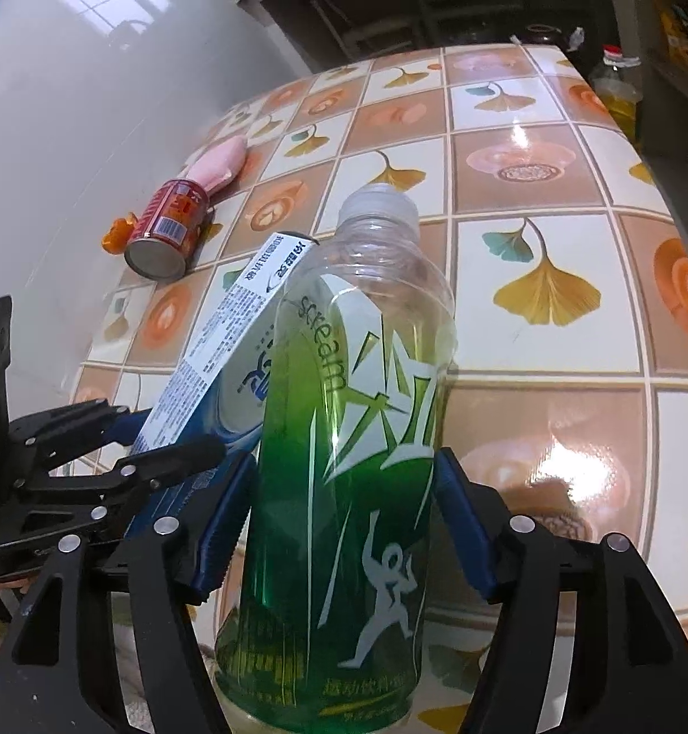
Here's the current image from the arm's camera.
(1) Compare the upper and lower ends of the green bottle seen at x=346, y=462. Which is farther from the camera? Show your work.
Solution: Ends: lower x=301, y=732; upper x=386, y=184
Axis, upper to lower (right, down, forward): [-0.15, 0.91, -0.38]
Result: upper
